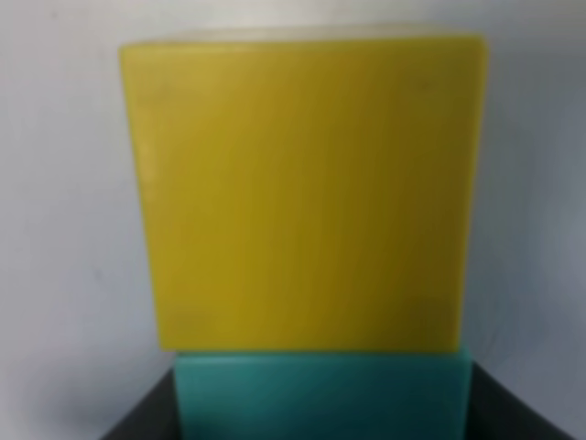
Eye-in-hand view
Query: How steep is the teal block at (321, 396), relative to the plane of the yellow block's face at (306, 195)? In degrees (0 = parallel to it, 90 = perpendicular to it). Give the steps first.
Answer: Ends: right (474, 395); left (172, 398)
Axis, left to right (right, down, forward): x=1.00, y=-0.03, z=-0.04
Other normal: x=-0.02, y=0.36, z=-0.93
Result: 1 deg
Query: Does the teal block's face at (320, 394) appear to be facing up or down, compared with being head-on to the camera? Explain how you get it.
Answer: Normal (right, down, forward): x=-0.03, y=0.34, z=-0.94
Result: down
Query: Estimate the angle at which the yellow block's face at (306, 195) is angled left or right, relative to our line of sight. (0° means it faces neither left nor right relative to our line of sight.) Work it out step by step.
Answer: Normal (right, down, forward): x=-0.02, y=0.36, z=-0.93
Result: 0 deg
